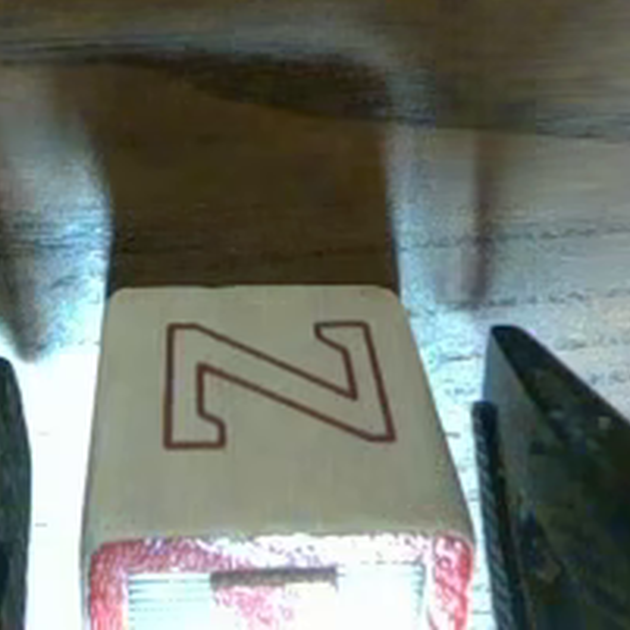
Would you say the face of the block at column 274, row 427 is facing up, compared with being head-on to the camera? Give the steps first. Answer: Normal (right, down, forward): [0.05, -0.77, -0.64]
Result: Yes
